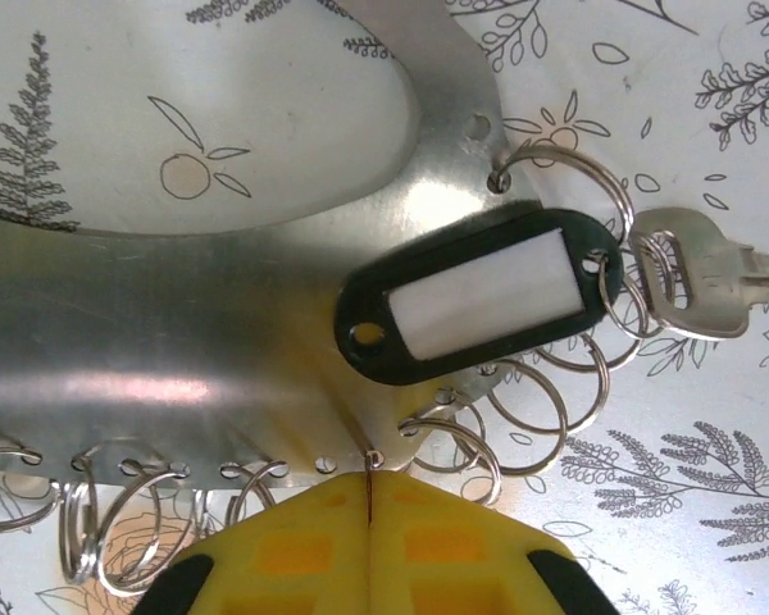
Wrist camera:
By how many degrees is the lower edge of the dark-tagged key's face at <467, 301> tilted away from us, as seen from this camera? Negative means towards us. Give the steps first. Normal (right, down, forward): x=-0.08, y=0.32, z=-0.94
Result: 18
